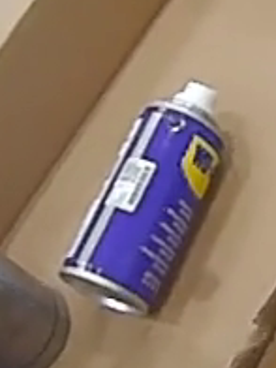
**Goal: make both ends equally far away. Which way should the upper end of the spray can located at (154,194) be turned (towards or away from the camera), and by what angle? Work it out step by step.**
Ends: upper (205,84); lower (103,304)
Axis, lower to upper (right, down, forward): (0.41, -0.86, 0.29)
Result: Turn it 17 degrees towards the camera.

